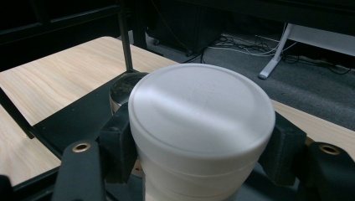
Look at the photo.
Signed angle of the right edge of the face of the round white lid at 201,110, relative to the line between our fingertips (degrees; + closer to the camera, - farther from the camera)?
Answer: -1
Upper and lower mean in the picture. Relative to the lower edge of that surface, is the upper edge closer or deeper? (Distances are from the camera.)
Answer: Deeper
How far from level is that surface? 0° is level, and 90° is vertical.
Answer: 3 deg
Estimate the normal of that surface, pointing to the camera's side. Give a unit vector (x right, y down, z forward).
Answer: [0.03, -0.74, -0.67]
